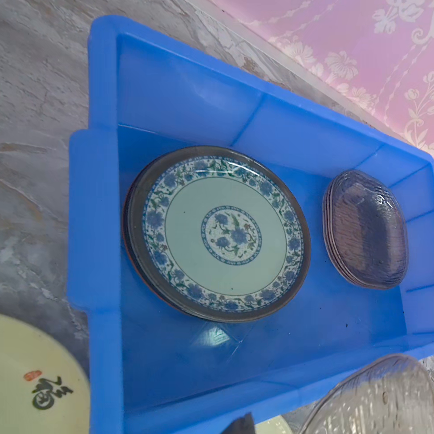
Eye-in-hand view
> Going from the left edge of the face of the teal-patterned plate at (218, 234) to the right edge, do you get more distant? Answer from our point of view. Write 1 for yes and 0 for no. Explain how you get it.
Normal (right, down, forward): x=0.34, y=-0.36, z=-0.87
Result: 1
